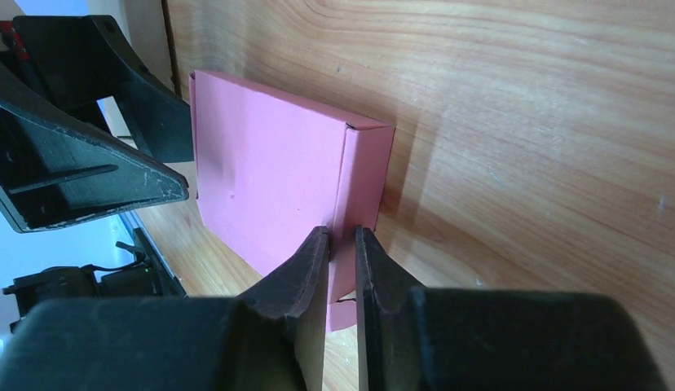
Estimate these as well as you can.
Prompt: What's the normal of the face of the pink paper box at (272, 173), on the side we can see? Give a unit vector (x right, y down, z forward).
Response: x=-0.69, y=0.22, z=-0.69

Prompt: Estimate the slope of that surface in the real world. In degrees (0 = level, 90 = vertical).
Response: 4 deg

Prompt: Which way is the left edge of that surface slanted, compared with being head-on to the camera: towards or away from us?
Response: away from us

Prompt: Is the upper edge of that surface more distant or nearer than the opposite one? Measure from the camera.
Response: nearer

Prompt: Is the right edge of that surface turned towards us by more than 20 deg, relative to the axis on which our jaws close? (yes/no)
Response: yes

